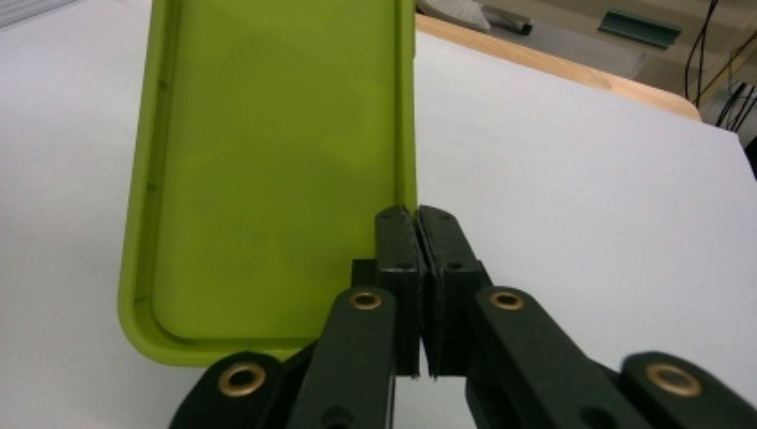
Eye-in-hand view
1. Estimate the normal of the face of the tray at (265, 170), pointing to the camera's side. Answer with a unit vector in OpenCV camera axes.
x=0.06, y=-0.10, z=-0.99
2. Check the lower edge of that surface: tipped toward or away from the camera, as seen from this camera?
Toward.
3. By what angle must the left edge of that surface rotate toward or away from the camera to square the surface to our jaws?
Turn it 3° away from the camera.
